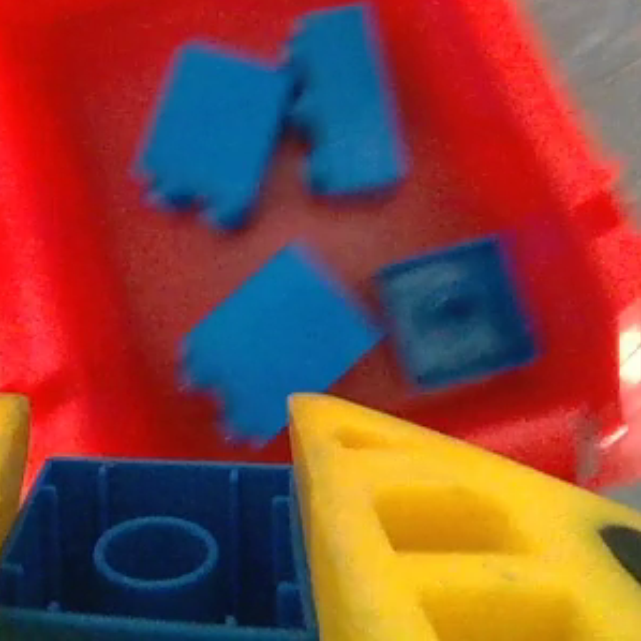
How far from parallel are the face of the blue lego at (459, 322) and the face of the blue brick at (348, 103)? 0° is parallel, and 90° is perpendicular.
6°

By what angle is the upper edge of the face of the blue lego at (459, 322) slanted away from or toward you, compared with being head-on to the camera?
3° away from me

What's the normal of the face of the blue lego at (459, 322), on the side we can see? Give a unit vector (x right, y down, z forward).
(-0.13, -0.05, -0.99)

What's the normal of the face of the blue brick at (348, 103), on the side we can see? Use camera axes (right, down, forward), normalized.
(-0.04, -0.01, -1.00)

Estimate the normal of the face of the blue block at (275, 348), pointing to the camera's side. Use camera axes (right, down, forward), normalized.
(0.02, -0.06, -1.00)

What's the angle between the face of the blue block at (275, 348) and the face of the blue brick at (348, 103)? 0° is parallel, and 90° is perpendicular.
4°

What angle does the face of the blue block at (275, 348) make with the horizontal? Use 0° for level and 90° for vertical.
3°

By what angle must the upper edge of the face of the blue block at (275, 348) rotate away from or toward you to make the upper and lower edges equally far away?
turn it 1° toward me

